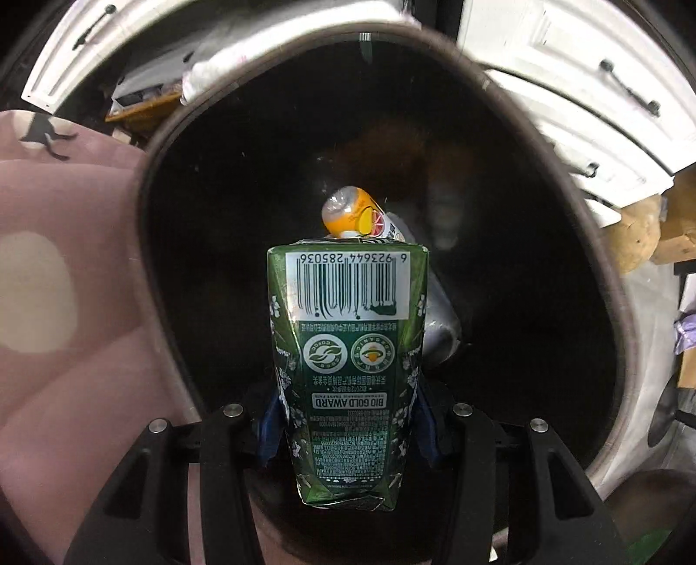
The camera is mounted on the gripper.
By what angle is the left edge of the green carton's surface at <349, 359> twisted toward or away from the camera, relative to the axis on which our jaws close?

3 deg away.

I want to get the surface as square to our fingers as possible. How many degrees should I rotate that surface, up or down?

Turn it 7 deg down.

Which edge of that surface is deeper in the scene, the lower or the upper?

Lower.

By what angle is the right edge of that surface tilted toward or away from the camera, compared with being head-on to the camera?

2 deg toward.

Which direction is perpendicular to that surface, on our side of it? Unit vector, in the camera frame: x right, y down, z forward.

x=-0.04, y=0.11, z=-0.99

